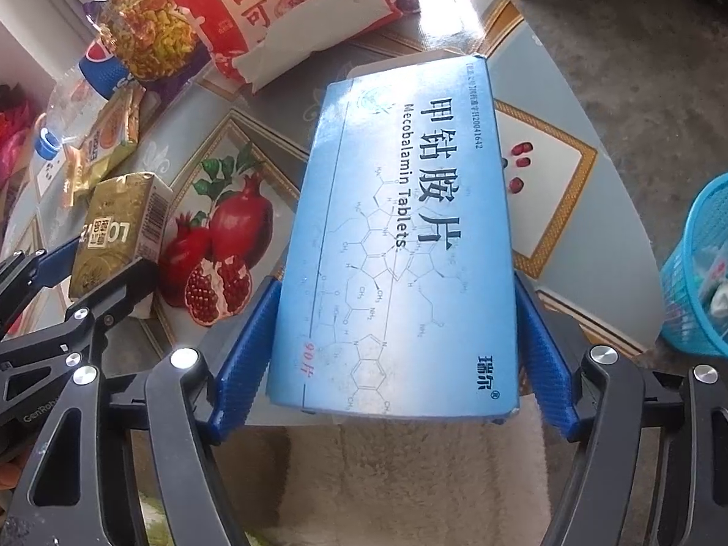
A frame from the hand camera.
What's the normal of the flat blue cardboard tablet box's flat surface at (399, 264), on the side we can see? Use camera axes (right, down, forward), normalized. x=-0.32, y=-0.34, z=-0.88
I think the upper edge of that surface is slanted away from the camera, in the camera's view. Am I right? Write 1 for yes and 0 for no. 1
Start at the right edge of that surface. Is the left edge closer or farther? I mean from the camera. farther
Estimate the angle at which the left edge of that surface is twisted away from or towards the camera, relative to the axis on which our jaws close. 15° away
